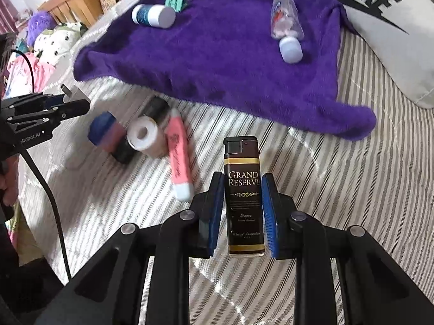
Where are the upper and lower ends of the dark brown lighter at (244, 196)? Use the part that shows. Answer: (242, 135) and (245, 256)
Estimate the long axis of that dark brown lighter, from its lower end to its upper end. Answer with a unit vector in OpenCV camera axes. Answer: x=0.02, y=-0.97, z=0.25
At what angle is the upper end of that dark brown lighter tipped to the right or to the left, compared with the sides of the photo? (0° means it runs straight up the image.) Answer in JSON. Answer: {"direction": "left", "degrees": 2}
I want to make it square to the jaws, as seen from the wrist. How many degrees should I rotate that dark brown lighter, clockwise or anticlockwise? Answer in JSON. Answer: {"turn": "clockwise", "degrees": 2}
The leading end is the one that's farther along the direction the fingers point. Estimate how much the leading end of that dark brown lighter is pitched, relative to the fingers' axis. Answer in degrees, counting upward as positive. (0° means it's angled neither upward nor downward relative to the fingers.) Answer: 51
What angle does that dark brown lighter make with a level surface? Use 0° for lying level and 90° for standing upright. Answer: 1 deg.
